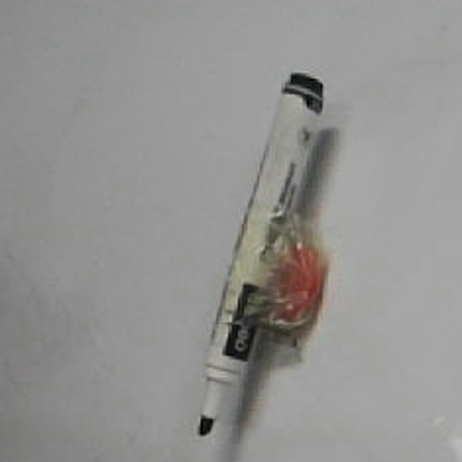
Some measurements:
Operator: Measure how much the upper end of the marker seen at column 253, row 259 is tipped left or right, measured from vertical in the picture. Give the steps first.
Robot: Ends: upper column 307, row 75; lower column 201, row 435
Result: 16° right
